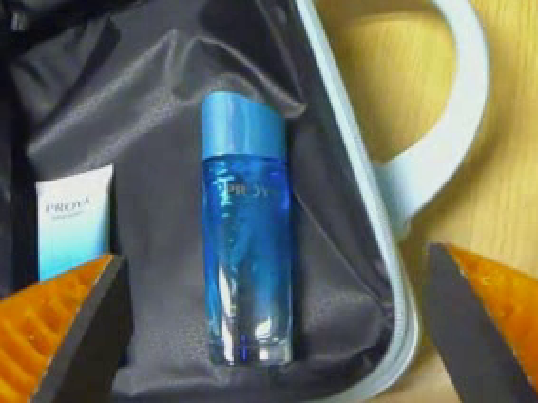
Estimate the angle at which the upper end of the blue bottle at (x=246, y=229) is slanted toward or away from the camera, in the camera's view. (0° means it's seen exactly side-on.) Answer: Away from the camera by 7 deg.
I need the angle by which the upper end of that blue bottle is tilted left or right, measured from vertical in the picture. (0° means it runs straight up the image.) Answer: Left by 3 deg.
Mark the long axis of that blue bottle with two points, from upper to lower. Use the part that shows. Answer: (x=240, y=91) and (x=253, y=366)
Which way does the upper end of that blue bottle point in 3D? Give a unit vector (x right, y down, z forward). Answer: x=-0.05, y=-0.98, z=0.17
